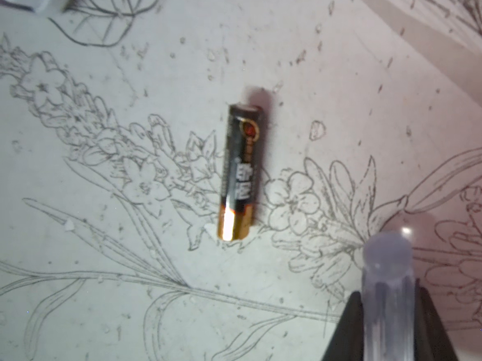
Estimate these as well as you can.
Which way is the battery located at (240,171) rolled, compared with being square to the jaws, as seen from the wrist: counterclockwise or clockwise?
Clockwise

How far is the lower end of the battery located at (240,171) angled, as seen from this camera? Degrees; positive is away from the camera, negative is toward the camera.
23

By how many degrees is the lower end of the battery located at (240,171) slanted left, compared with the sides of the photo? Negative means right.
4

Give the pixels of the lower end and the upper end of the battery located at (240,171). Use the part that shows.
(235,241) and (245,104)

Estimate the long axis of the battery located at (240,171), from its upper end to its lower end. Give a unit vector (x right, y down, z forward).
(-0.04, 0.92, 0.40)

